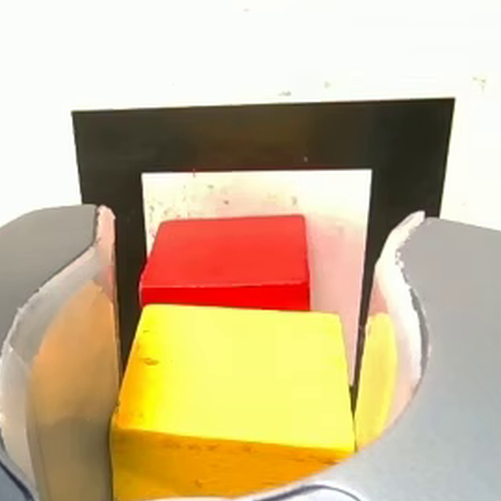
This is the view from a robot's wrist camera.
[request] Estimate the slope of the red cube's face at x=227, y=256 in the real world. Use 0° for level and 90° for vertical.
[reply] 89 degrees
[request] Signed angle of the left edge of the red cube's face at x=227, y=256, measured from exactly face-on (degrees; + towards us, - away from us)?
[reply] -5
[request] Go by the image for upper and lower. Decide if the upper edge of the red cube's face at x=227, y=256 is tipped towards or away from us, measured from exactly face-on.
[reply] Away
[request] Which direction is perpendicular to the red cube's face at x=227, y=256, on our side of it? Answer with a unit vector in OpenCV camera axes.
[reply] x=-0.02, y=-0.89, z=-0.45
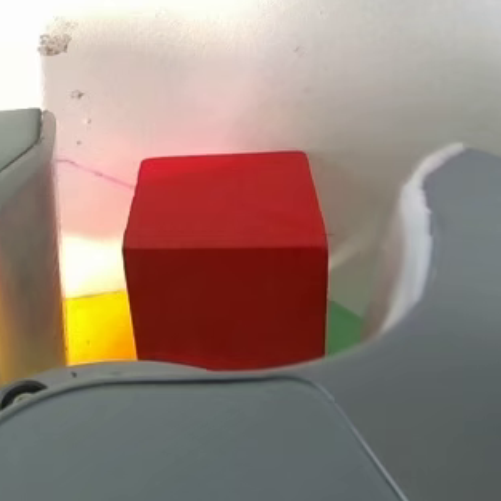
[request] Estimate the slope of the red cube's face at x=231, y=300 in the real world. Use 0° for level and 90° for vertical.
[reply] 3 degrees
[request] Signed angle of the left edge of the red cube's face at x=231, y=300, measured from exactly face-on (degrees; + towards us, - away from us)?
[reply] 1
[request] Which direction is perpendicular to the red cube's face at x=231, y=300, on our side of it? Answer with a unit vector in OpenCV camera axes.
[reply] x=0.05, y=0.55, z=-0.84
